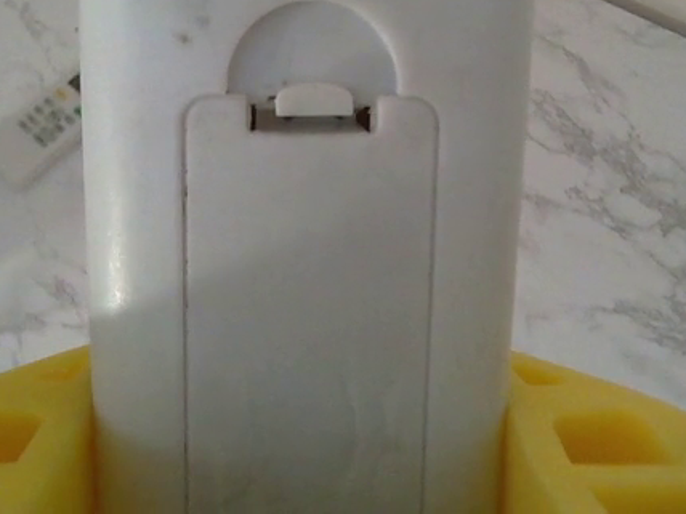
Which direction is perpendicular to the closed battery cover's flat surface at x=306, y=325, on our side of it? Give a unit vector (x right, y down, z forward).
(0.13, 0.29, -0.95)

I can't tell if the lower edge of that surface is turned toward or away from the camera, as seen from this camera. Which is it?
Away from the camera.

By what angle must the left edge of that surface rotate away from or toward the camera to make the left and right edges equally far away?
Turn it 5° away from the camera.

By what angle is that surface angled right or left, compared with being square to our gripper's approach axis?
4° right.

